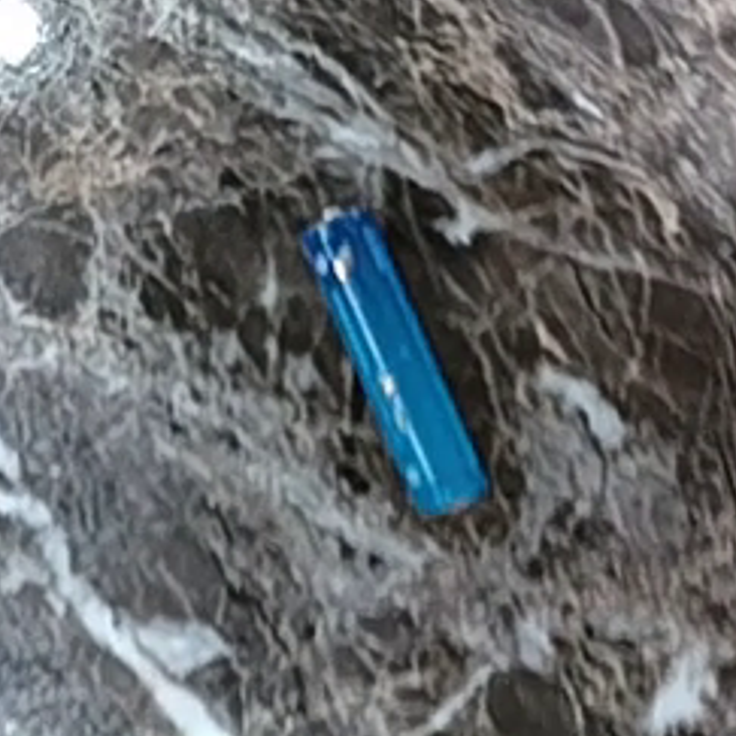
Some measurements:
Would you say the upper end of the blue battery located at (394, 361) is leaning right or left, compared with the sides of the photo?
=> Left
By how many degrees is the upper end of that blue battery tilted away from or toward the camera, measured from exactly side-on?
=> 1 degree toward
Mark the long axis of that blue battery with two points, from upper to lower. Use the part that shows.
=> (333, 211) and (454, 512)
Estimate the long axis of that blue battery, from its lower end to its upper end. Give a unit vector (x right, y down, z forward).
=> (-0.37, -0.93, -0.02)
